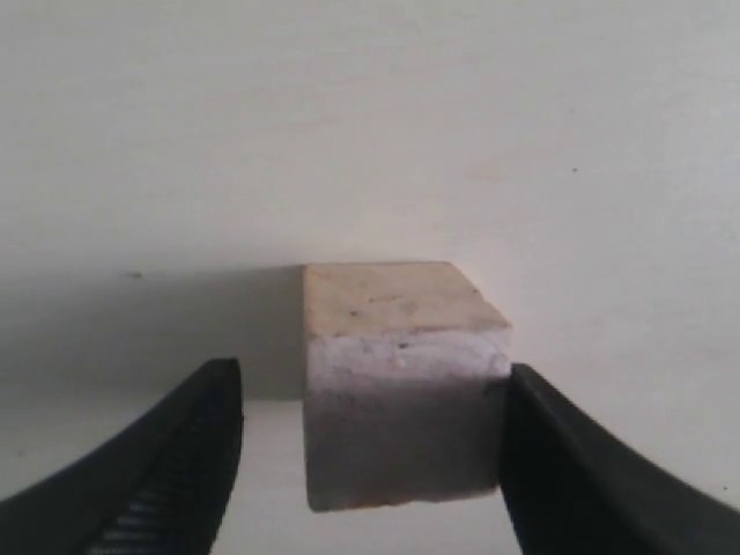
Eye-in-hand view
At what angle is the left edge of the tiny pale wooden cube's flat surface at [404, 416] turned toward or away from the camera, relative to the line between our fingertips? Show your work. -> Normal (right, down, forward): x=0.13, y=0.29, z=-0.95
Line between the fingertips: x=1.00, y=0.00, z=0.01
Result: 7 degrees toward
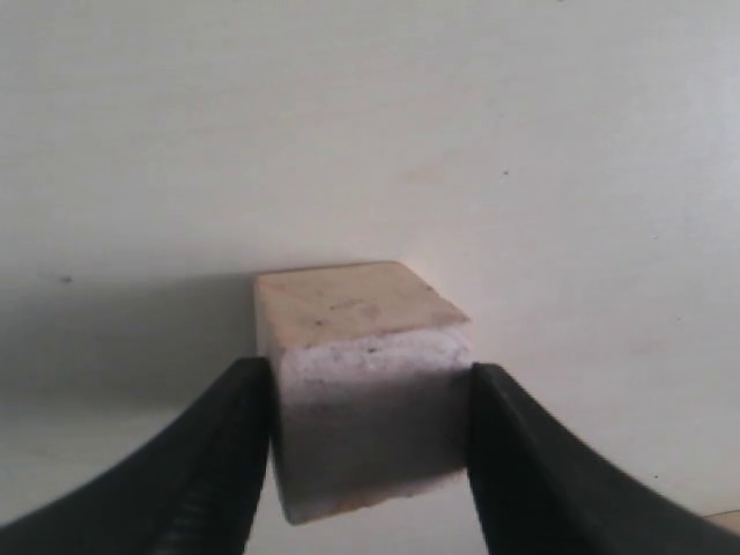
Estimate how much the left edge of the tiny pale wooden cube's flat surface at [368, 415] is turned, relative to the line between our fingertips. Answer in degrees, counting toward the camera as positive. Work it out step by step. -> Normal (right, down, forward): x=0.26, y=0.24, z=-0.94
Line between the fingertips: x=1.00, y=0.00, z=0.01
Result: 15
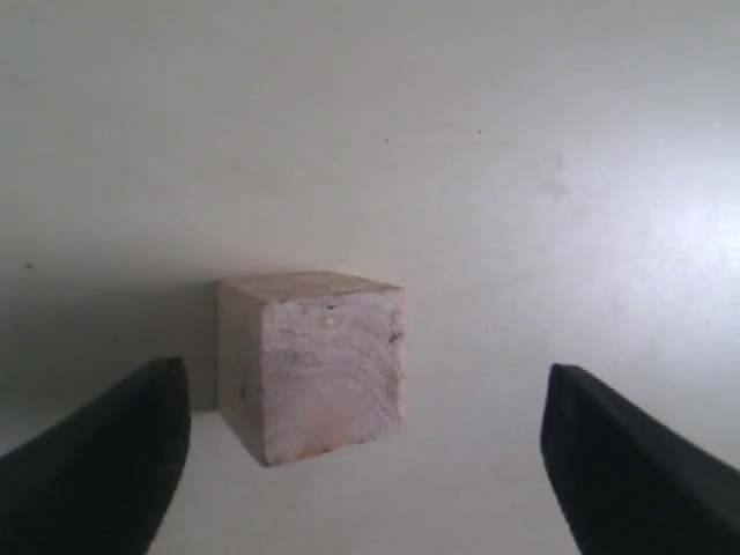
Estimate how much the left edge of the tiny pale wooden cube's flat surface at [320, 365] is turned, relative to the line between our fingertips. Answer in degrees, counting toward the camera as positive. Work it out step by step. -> Normal (right, down, forward): x=0.49, y=0.10, z=-0.86
Line between the fingertips: x=1.00, y=0.00, z=0.01
Result: 29
